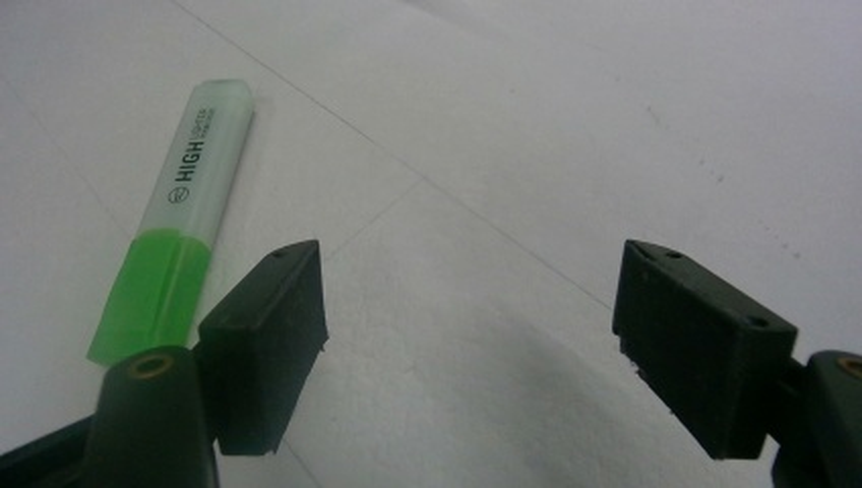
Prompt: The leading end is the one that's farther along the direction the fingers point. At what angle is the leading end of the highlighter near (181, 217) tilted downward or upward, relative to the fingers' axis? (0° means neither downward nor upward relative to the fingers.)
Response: Up by 40 degrees.

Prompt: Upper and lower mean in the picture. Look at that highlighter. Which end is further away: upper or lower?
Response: Upper.

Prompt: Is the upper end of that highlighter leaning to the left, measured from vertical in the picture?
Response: No.

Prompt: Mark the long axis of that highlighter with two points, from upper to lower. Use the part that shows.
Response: (232, 77) and (127, 368)

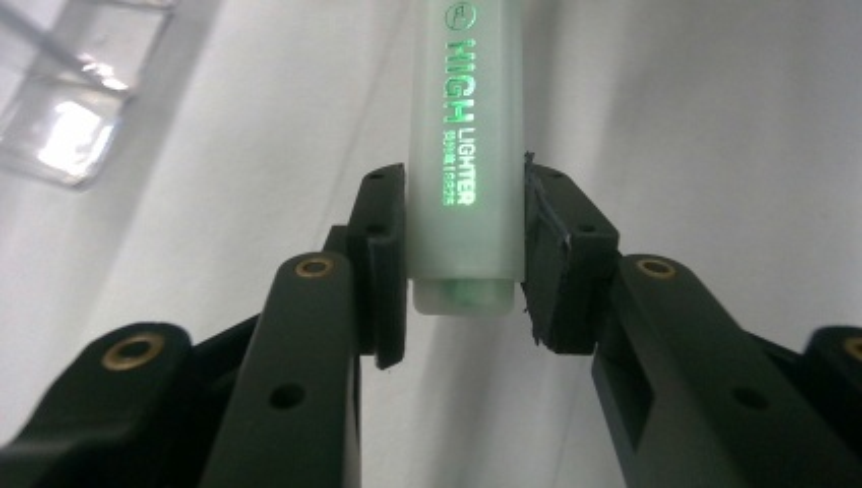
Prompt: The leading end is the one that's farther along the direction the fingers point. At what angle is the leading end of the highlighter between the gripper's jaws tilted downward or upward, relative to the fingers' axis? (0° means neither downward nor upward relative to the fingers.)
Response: Up by 62 degrees.

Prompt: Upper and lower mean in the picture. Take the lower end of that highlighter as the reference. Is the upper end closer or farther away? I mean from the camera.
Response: Farther away.

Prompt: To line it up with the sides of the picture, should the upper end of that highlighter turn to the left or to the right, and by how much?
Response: 0 degrees.

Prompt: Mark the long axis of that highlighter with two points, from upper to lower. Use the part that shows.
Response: (469, 0) and (467, 314)

